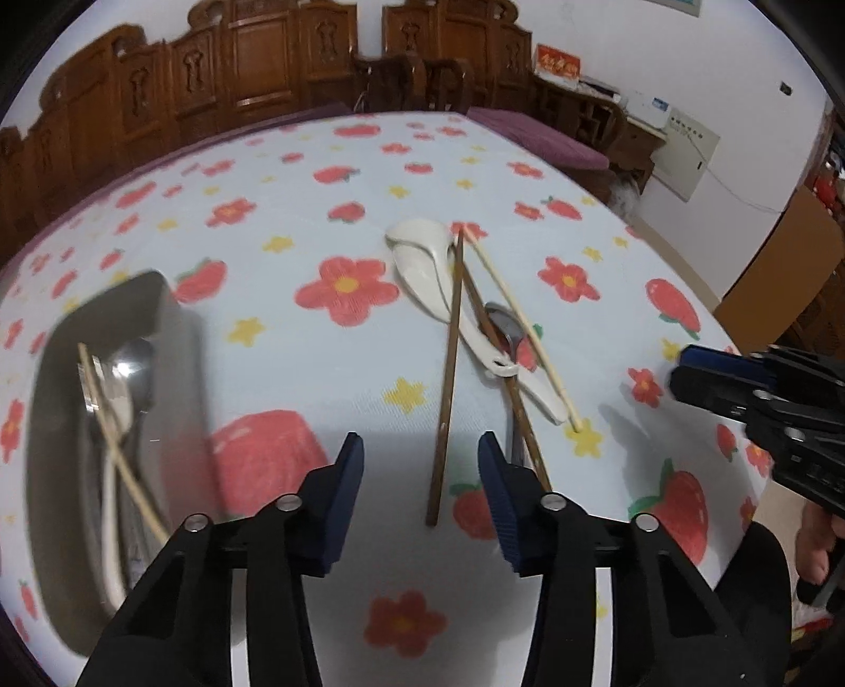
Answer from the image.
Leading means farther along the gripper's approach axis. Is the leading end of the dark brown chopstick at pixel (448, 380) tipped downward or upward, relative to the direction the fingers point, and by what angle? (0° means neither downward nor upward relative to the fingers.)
Up by 43 deg

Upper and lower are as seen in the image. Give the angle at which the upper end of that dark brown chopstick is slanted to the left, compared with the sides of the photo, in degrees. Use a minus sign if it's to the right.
-6

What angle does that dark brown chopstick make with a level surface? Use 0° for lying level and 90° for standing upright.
3 deg

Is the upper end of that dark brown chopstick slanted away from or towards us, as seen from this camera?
Away

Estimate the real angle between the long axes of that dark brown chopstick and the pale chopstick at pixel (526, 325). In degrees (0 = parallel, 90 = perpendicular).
24 deg

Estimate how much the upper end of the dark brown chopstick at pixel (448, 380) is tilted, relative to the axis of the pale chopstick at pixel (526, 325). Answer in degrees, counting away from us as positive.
3

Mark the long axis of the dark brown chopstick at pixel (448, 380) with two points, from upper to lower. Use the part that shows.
(461, 233) and (431, 526)

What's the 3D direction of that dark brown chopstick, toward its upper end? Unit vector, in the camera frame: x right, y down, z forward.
[0.13, -0.82, 0.56]

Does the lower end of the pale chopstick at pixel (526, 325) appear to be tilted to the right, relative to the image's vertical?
Yes

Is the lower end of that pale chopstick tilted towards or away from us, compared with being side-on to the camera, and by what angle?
Towards by 32 deg

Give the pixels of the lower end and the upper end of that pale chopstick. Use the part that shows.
(581, 430) and (462, 225)

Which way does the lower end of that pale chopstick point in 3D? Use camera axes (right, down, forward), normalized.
[0.29, 0.79, -0.54]

